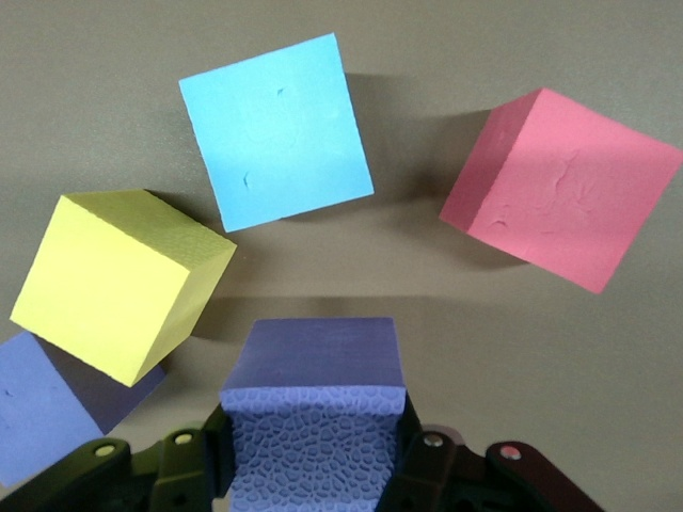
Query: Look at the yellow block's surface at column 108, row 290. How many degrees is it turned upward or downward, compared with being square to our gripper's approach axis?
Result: Downward by 7°.
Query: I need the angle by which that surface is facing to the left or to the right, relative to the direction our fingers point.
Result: To the left by 4°.
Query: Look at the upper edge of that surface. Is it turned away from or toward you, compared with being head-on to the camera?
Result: Toward me.
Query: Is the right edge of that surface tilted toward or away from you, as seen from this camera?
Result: Toward me.
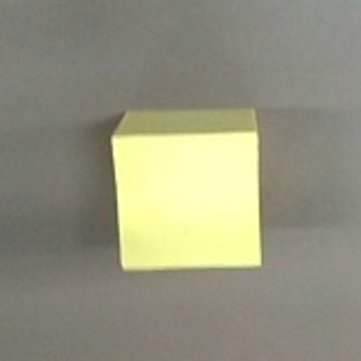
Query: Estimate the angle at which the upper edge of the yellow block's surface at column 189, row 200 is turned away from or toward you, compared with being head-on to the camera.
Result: Toward me by 16°.
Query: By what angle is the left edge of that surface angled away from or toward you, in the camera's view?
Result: Away from me by 5°.
